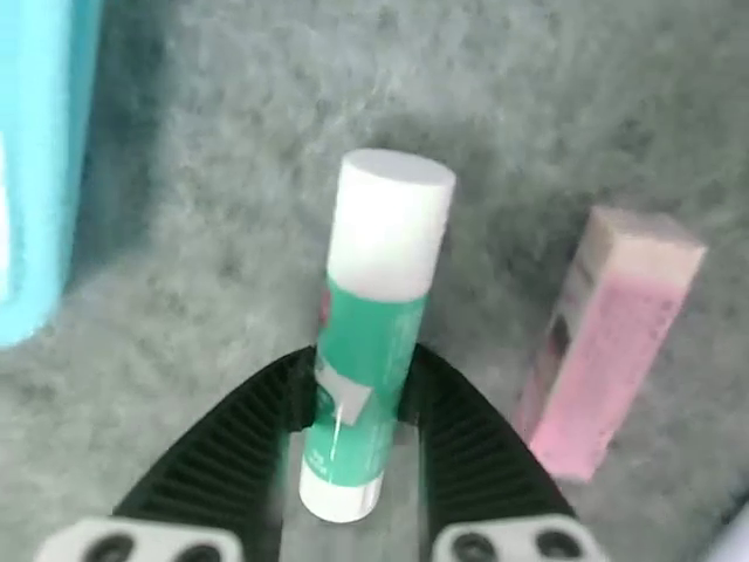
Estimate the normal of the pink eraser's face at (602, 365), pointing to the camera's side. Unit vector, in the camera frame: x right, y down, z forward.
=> (-0.12, 0.46, -0.88)
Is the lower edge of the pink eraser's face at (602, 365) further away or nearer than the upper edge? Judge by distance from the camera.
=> further away
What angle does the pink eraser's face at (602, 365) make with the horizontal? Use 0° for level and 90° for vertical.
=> 3°
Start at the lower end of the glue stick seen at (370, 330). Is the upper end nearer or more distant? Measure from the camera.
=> nearer
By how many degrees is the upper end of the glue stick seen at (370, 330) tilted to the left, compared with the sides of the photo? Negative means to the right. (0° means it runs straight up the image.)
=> -11
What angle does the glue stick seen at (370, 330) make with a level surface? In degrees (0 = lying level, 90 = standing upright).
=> 3°
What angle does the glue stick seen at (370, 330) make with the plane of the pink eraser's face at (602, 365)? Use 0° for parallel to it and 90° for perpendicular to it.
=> 2°
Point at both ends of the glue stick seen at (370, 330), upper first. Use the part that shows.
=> (404, 153) and (334, 522)
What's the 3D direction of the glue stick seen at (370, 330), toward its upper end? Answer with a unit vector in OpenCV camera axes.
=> (0.16, -0.85, -0.50)
